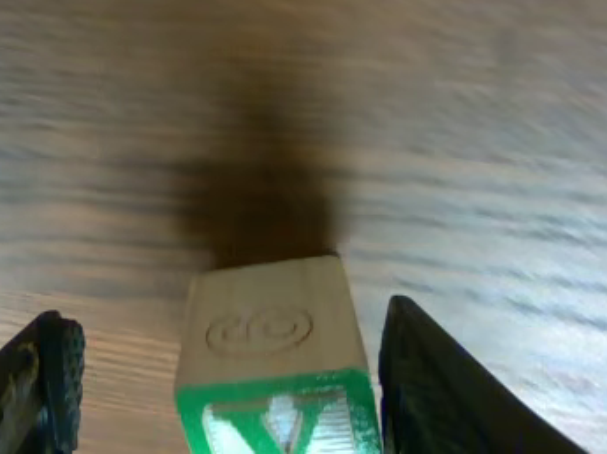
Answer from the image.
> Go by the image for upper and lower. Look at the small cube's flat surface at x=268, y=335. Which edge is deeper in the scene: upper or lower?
upper
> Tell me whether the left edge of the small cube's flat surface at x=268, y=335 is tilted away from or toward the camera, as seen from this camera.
away
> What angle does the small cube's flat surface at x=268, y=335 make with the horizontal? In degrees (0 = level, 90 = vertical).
90 degrees
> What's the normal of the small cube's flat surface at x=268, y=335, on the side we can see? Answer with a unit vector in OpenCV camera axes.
(-0.12, -0.86, -0.50)
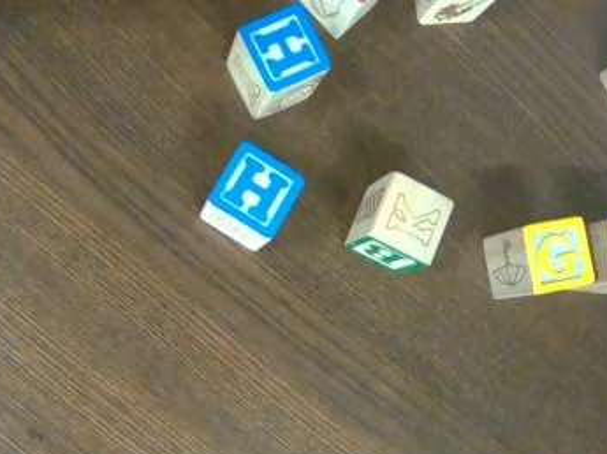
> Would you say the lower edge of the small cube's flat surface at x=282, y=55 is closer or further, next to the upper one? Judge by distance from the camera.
closer
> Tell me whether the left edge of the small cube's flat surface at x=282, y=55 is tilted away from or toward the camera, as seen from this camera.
toward
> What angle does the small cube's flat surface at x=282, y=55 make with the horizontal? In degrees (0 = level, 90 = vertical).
0 degrees
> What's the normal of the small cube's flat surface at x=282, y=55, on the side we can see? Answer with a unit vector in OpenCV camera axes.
(0.27, -0.19, -0.94)
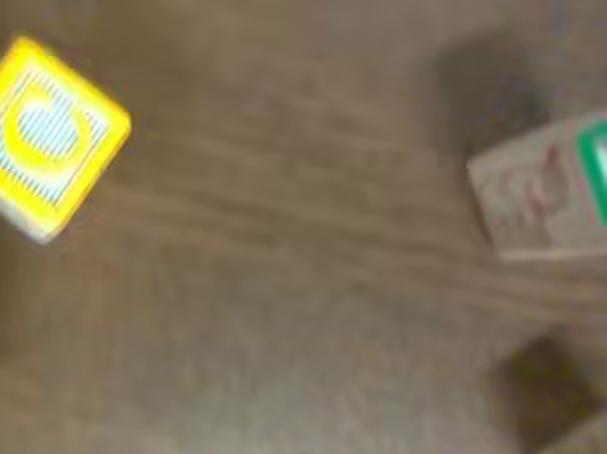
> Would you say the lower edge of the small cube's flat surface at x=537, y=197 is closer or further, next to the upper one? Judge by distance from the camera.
further
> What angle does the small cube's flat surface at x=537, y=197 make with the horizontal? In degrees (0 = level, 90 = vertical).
90 degrees
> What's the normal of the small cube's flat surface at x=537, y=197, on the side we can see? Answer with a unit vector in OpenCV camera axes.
(-0.81, 0.33, -0.49)
